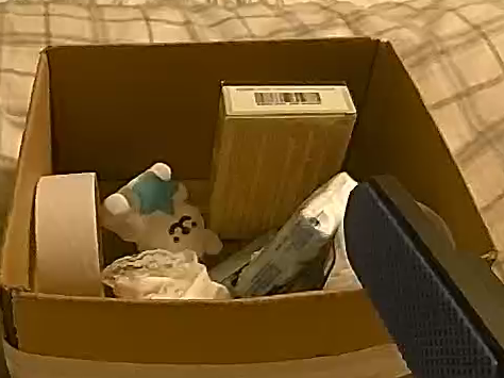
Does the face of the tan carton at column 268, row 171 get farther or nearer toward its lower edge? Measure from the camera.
farther
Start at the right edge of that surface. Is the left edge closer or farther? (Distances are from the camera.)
closer
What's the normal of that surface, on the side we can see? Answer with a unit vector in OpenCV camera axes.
x=0.13, y=0.70, z=-0.70
